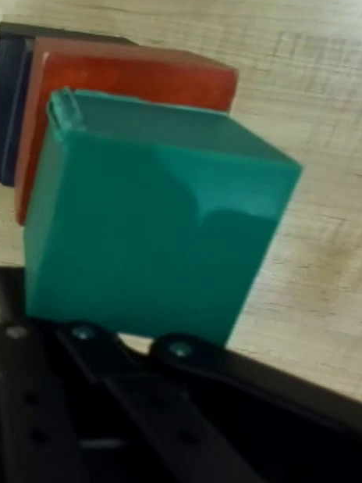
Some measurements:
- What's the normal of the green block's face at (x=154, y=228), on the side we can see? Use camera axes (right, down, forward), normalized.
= [0.22, 0.40, -0.89]
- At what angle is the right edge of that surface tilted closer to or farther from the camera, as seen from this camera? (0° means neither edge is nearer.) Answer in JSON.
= {"direction": "farther", "degrees": 12}
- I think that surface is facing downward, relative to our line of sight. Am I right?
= Yes.
